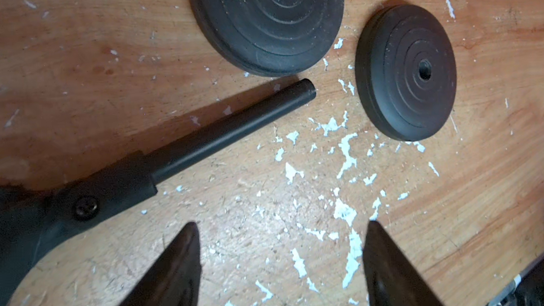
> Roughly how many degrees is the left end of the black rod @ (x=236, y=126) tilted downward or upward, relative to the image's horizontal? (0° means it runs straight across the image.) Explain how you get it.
Ends: left (x=147, y=171); right (x=314, y=86)
Result: 27° down
